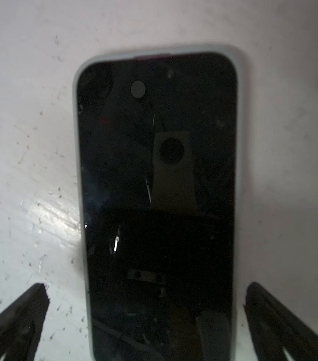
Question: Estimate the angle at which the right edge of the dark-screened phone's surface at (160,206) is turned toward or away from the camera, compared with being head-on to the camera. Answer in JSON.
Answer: {"direction": "toward", "degrees": 4}

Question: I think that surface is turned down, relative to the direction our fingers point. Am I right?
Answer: no

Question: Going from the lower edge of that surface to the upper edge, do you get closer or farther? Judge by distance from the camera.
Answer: closer

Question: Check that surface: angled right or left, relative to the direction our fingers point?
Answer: left

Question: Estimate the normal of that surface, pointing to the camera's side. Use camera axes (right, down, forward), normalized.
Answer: [-0.07, 0.15, -0.99]

